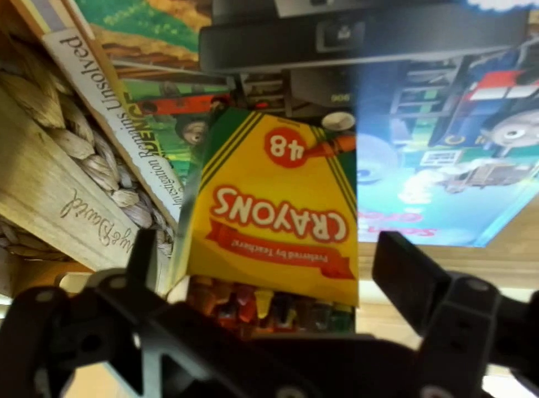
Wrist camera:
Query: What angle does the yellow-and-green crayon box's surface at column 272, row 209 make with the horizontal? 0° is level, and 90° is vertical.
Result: 89 degrees.
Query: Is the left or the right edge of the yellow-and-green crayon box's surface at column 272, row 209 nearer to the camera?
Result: The left edge.
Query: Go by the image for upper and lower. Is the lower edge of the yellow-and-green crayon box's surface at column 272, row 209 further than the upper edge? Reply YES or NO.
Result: NO
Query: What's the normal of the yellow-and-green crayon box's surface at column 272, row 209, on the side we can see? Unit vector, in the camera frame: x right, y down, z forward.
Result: (0.34, -0.38, -0.86)
